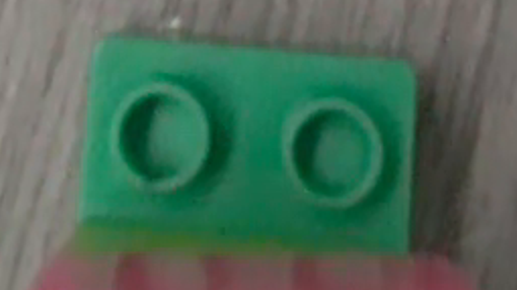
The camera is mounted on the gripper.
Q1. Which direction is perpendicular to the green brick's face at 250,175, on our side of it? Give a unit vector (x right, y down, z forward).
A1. (-0.08, 0.09, -0.99)

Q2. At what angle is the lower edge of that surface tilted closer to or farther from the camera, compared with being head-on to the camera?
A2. farther by 6 degrees

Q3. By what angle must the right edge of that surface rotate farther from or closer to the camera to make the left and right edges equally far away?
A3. turn it farther from the camera by 5 degrees

